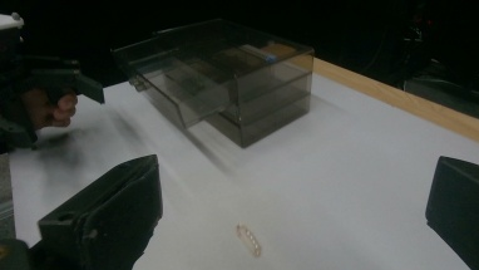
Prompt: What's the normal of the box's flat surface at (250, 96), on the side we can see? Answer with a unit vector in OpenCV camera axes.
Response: [0.57, 0.45, -0.68]

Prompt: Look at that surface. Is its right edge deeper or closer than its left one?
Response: Deeper

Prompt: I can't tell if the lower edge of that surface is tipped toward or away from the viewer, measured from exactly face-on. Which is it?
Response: Away

